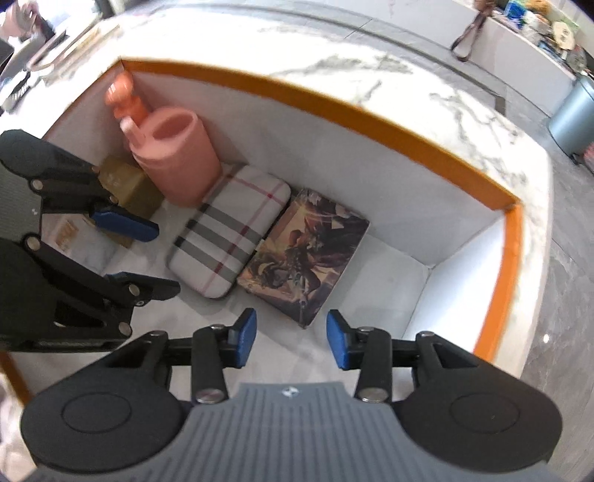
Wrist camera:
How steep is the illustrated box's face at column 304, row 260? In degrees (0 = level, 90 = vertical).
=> 2°
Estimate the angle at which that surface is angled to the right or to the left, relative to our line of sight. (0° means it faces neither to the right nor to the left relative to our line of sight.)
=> 0°
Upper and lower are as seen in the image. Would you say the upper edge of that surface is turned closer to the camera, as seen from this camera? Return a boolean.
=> false
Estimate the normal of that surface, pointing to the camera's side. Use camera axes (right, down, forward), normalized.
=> x=-0.02, y=-0.32, z=-0.95
